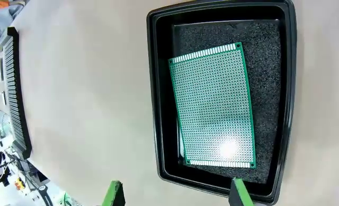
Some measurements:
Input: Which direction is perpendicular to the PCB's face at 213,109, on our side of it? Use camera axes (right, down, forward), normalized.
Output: [-0.52, 0.17, -0.83]
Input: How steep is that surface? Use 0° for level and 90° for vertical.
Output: 1 deg
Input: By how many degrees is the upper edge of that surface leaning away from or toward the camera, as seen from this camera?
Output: 12 deg toward
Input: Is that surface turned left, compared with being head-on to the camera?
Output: Yes
